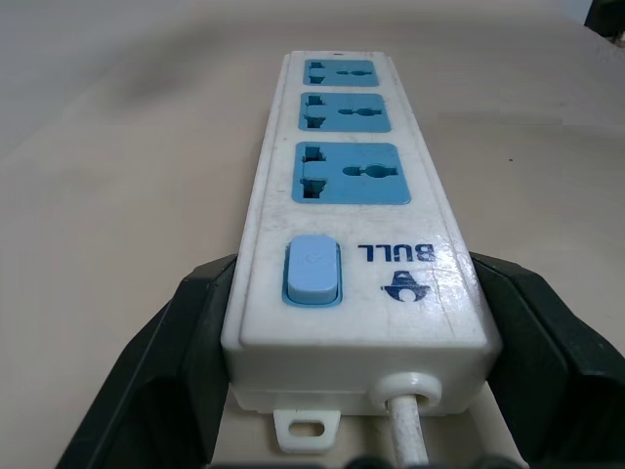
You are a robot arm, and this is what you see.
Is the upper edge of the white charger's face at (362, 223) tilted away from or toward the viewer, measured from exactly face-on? away
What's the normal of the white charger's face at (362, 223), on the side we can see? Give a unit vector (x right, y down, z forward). [0.01, -0.73, -0.68]
